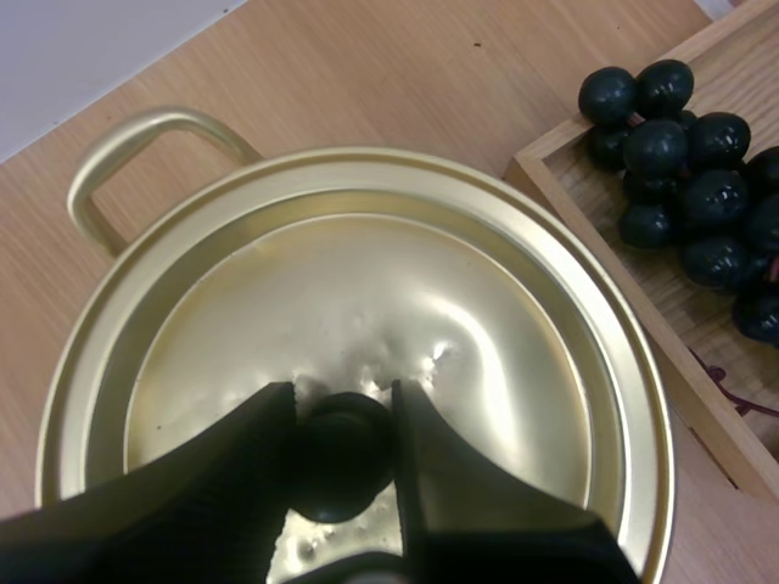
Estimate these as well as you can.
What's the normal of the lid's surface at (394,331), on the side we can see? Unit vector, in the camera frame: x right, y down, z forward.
x=-0.09, y=-0.10, z=-0.99

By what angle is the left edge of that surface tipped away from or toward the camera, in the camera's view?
5 degrees away

